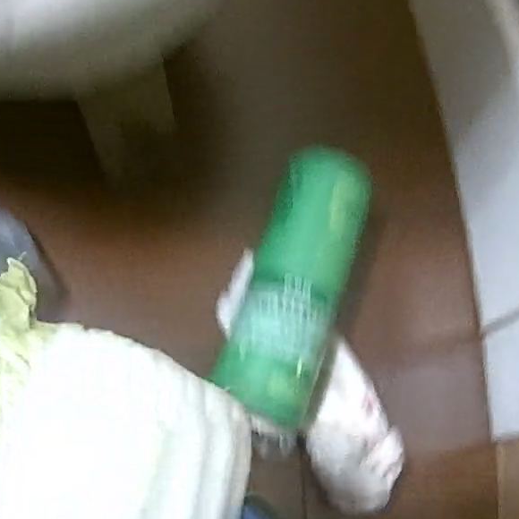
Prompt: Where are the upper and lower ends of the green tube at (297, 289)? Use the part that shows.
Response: (337, 149) and (252, 427)

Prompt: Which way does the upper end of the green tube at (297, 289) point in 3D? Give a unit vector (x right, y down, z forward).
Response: [0.30, -0.91, 0.29]

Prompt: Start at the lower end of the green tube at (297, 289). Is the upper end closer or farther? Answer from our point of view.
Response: farther

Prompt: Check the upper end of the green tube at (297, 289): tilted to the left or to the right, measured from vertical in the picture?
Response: right

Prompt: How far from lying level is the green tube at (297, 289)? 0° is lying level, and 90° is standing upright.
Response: 1 degree

